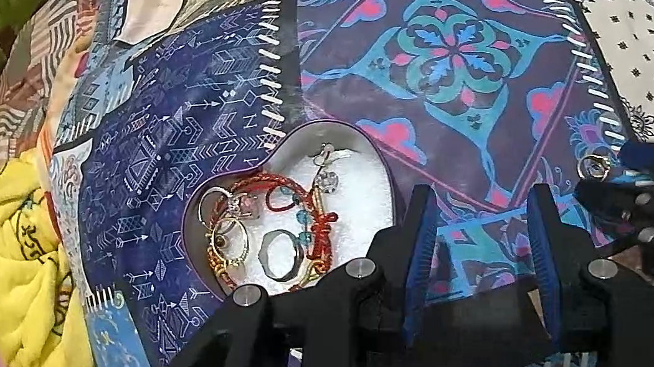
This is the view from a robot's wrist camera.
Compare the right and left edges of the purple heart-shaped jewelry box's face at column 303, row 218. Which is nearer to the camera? Right
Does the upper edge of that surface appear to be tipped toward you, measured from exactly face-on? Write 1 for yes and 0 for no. 0
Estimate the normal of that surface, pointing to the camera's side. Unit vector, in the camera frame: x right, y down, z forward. (-0.33, -0.40, -0.85)
